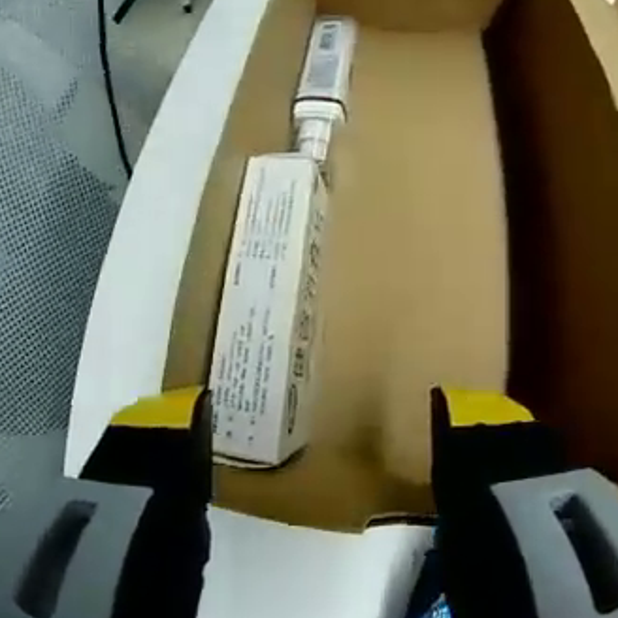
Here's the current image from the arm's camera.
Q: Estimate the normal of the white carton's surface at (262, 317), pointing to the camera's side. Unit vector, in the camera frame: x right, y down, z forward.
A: [-0.09, -0.20, -0.98]
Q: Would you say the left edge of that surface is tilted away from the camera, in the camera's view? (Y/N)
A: Y
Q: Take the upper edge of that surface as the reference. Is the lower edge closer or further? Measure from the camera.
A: Closer
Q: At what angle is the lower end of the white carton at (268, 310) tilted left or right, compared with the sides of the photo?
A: 6° left
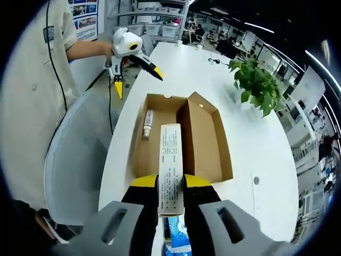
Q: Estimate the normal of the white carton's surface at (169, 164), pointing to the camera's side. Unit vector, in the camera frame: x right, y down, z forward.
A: [-0.02, -0.60, -0.80]
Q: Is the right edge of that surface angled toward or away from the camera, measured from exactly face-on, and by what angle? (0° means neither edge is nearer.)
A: 2° toward the camera
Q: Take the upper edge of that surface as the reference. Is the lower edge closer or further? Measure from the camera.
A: Closer
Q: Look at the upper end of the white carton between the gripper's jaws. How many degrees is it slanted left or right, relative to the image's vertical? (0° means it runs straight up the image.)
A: 1° left
